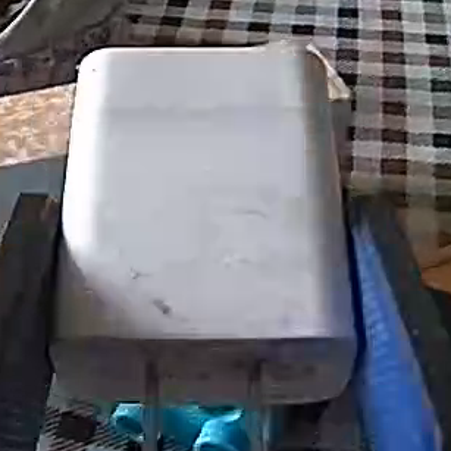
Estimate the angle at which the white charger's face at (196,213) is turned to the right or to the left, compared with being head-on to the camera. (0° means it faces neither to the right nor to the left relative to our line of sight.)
0 deg
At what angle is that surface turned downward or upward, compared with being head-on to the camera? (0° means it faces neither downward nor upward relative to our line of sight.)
up by 31 deg
